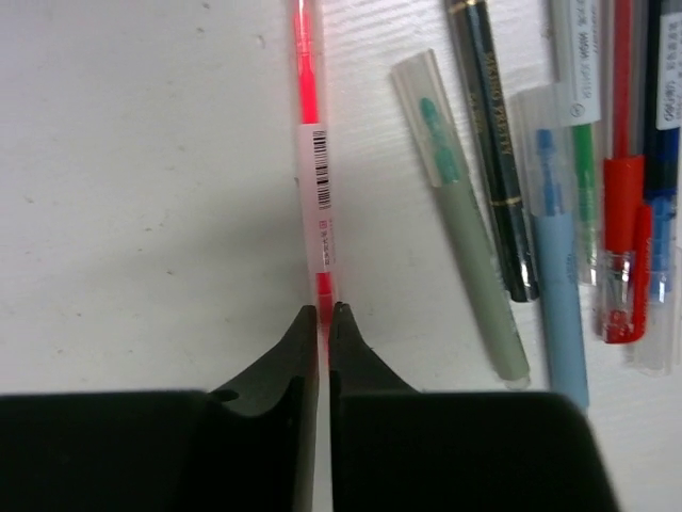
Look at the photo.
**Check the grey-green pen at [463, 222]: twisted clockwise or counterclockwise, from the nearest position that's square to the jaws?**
counterclockwise

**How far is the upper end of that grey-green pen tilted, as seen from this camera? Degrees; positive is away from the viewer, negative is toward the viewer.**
-18

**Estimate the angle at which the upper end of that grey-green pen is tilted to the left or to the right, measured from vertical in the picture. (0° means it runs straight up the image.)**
to the left by 17 degrees

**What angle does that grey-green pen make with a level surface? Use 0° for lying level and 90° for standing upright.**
2 degrees

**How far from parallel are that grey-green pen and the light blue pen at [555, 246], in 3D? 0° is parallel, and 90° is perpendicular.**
8 degrees

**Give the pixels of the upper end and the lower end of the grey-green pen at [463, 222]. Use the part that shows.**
[411, 57] and [515, 389]

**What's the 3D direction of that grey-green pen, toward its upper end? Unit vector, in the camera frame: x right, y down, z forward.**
(-0.36, -0.90, -0.24)

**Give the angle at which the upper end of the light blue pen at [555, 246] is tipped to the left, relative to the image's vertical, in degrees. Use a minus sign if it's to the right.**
5

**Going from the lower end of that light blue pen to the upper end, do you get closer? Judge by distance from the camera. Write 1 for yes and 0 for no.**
1

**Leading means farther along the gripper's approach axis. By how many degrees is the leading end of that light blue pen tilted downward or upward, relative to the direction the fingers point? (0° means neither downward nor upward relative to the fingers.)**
upward by 58 degrees

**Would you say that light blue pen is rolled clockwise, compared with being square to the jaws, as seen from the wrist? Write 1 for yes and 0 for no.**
0

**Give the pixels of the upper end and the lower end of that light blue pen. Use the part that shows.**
[539, 87] and [569, 408]

